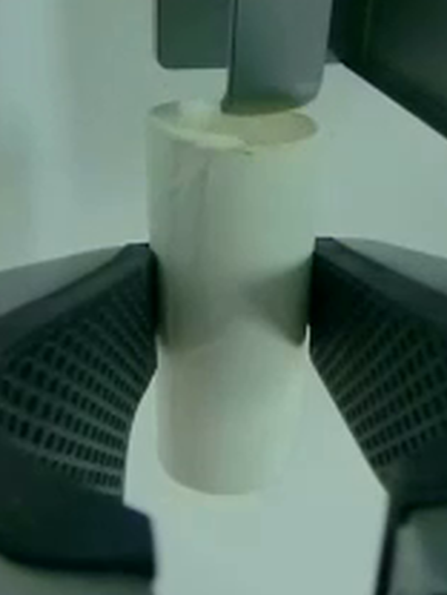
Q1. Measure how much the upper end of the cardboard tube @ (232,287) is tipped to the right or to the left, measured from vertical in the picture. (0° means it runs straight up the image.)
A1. right by 1 degree

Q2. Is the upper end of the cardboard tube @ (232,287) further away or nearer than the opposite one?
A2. nearer

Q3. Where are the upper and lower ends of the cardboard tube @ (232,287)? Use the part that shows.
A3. (233,104) and (230,493)

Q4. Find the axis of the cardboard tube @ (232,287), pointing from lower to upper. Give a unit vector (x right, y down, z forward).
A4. [0.00, -0.79, -0.61]

